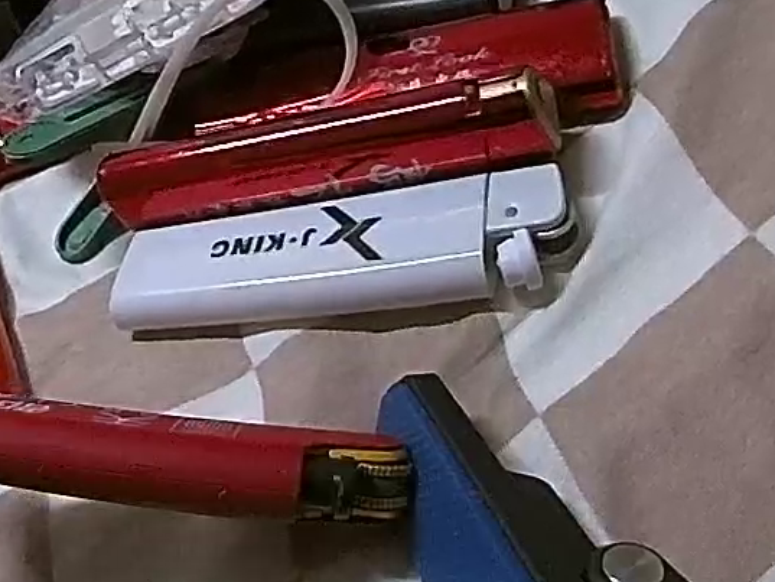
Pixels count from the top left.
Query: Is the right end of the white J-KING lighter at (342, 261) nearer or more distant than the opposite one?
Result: nearer
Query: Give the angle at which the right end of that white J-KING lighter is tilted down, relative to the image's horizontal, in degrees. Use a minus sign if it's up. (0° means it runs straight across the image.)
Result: -9
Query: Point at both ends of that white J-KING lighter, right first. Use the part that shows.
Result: (575, 223) and (107, 293)
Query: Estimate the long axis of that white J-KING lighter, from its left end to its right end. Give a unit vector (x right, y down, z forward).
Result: [0.94, -0.12, -0.31]
